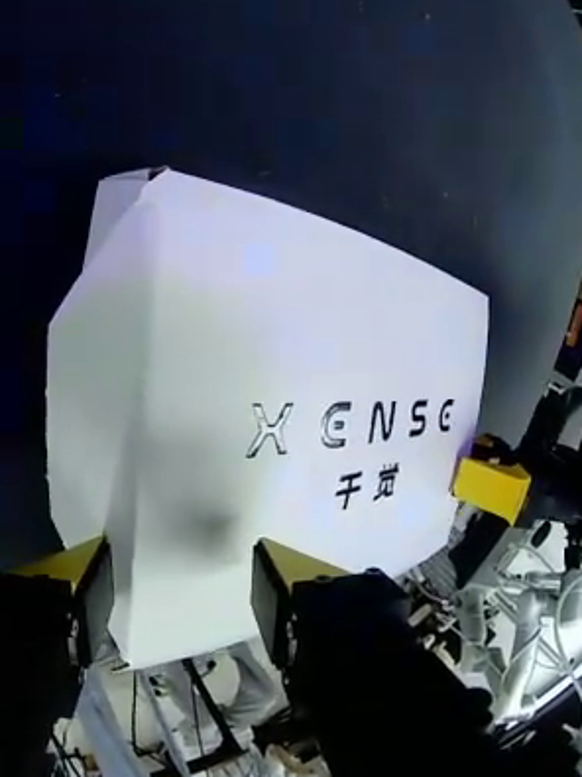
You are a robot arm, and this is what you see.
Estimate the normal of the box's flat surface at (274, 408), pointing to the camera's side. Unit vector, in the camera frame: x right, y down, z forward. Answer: [0.65, 0.23, -0.72]
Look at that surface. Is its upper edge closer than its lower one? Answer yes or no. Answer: Yes.
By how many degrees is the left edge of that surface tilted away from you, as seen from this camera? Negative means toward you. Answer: -40
